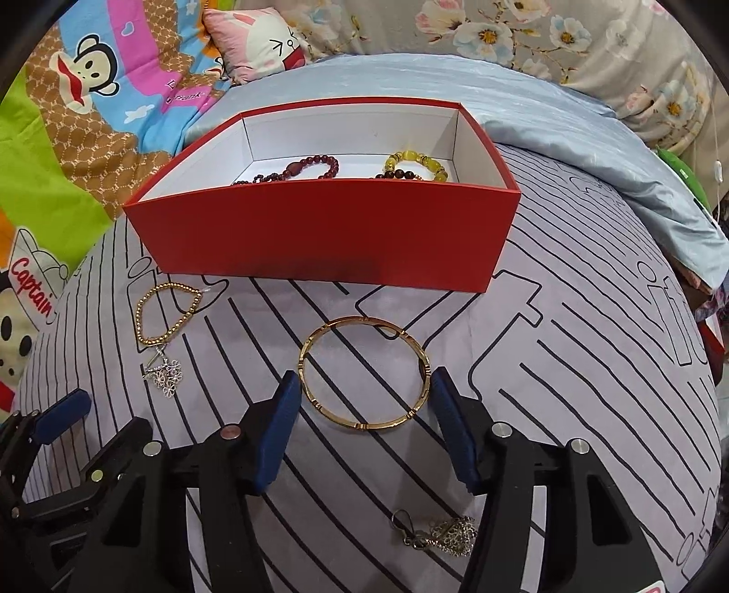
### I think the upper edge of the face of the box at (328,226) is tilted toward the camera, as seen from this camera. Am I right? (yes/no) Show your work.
Normal (right, down, forward): (-0.13, 0.80, -0.59)
Result: Yes.

